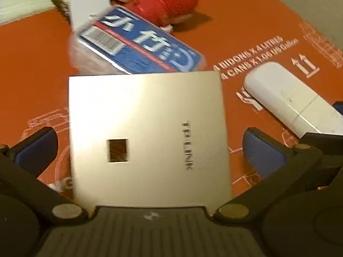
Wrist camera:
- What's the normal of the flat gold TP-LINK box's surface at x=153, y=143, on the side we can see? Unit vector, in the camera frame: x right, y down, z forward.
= x=0.07, y=-0.14, z=-0.99
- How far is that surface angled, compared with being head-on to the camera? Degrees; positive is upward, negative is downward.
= 5
